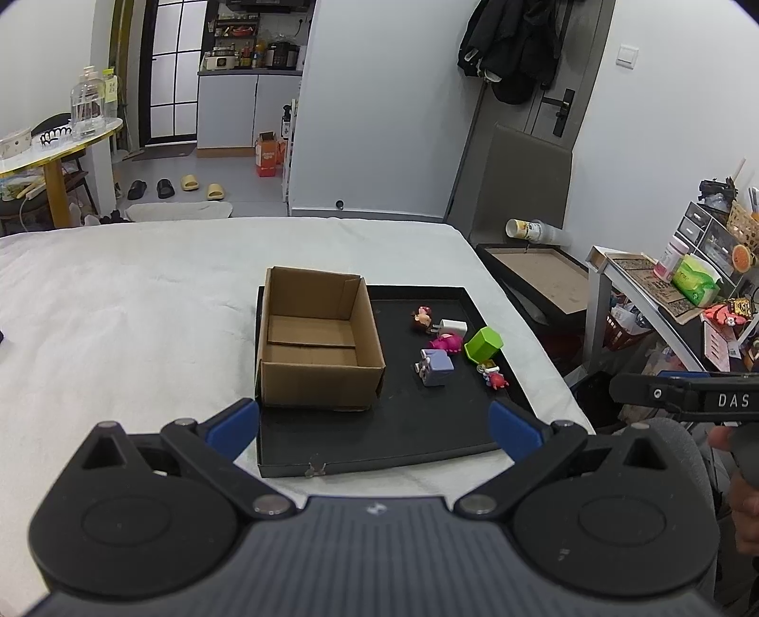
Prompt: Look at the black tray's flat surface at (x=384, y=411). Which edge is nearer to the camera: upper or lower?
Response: The lower edge.

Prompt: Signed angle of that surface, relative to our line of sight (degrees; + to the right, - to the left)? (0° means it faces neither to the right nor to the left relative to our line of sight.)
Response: 15

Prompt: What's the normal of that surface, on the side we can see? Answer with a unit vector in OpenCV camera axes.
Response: (0.20, -0.76, -0.62)

